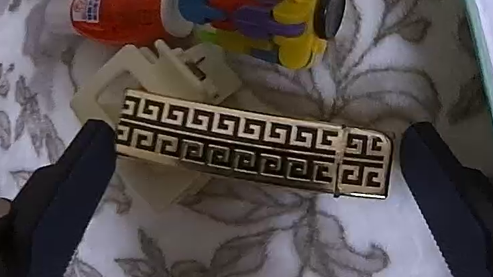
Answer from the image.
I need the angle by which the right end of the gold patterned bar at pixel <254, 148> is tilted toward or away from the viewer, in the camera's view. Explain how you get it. Ends: right <391, 168>; left <118, 117>
Axis, left to right (right, down, forward): [0.98, 0.19, -0.03]
Result: 1° toward
